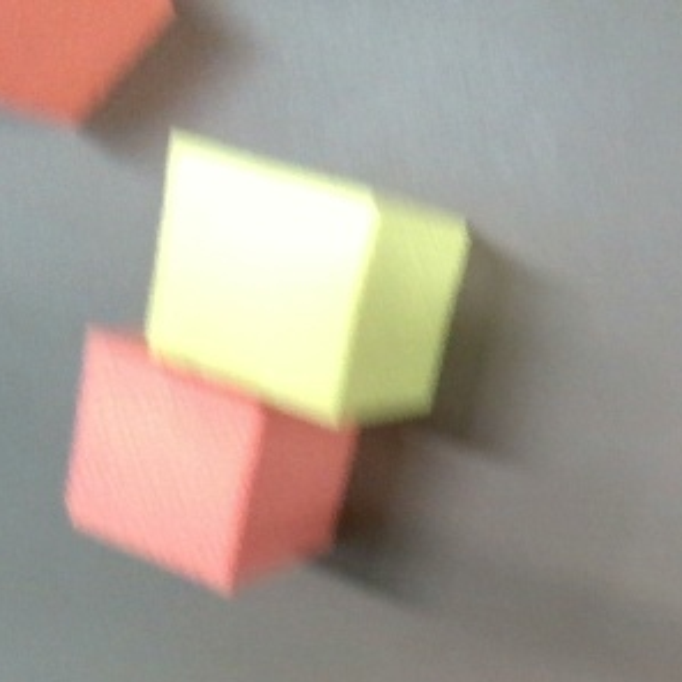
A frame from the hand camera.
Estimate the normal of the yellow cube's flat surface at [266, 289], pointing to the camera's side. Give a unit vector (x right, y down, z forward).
x=-0.49, y=0.02, z=-0.87
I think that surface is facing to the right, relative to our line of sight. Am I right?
no
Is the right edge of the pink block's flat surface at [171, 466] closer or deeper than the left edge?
closer
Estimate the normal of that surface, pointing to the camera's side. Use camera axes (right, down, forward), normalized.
x=-0.49, y=0.00, z=-0.87
